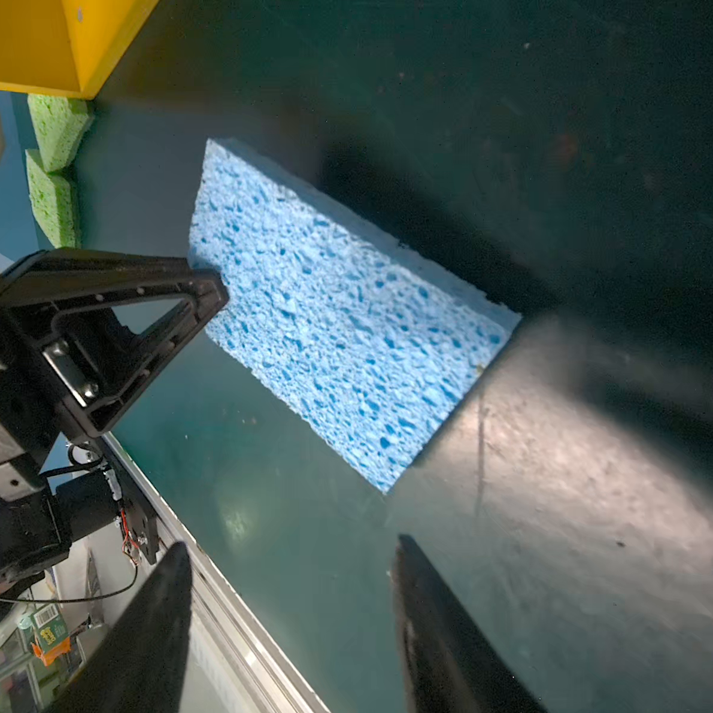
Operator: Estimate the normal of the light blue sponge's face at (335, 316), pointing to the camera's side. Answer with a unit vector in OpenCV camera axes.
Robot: x=-0.46, y=0.39, z=-0.80
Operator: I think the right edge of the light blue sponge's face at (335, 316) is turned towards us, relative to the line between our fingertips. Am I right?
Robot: Yes.
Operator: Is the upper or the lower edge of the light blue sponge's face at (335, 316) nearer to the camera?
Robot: Upper.
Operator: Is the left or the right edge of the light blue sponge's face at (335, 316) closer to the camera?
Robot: Right.
